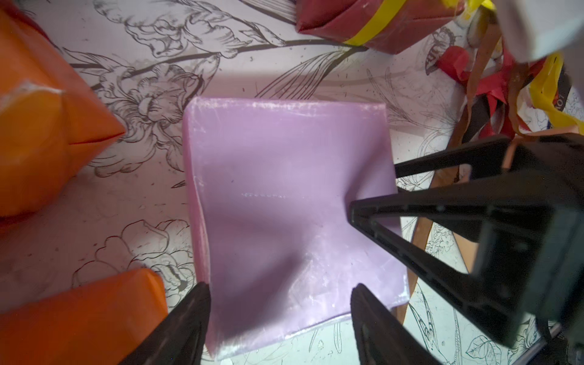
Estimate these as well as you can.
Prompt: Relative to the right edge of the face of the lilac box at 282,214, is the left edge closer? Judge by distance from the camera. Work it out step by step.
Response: Normal (right, down, forward): [0.34, -0.04, -0.94]
Result: Yes

